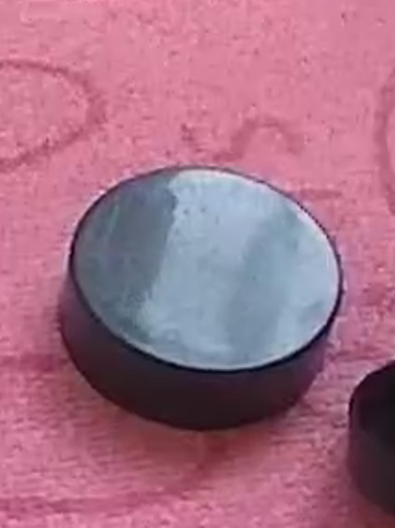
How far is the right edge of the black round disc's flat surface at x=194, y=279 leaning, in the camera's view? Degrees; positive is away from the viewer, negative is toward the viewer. 10
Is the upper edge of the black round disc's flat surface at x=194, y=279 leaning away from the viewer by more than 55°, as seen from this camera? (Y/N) N
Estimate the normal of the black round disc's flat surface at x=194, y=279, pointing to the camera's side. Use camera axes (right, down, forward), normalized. (0.13, -0.67, -0.73)
